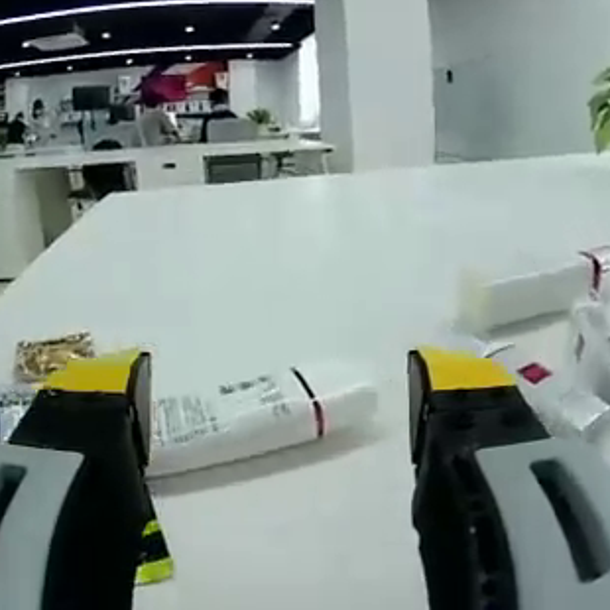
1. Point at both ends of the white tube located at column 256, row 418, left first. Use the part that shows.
column 138, row 443 and column 371, row 379
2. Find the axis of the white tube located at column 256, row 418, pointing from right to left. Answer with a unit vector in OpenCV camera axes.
[-0.91, 0.25, -0.31]
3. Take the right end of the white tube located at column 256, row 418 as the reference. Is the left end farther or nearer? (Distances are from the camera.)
Nearer
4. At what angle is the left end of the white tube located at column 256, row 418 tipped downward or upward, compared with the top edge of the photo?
15° down
